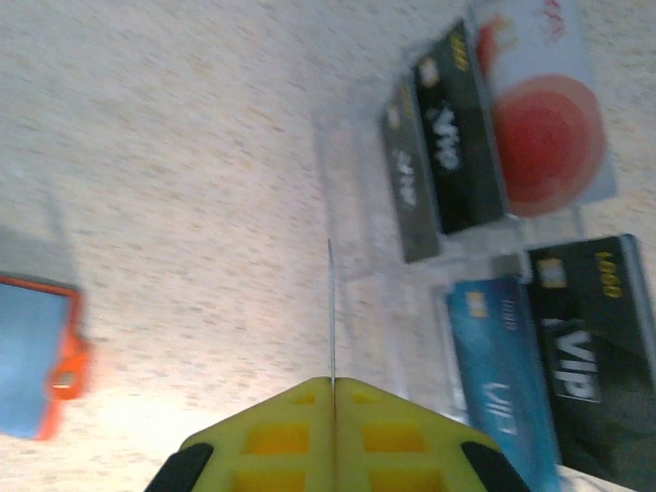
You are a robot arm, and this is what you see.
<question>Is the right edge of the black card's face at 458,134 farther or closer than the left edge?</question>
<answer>Closer.</answer>
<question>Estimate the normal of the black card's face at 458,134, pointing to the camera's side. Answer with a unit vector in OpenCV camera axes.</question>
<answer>(-0.91, 0.08, -0.42)</answer>
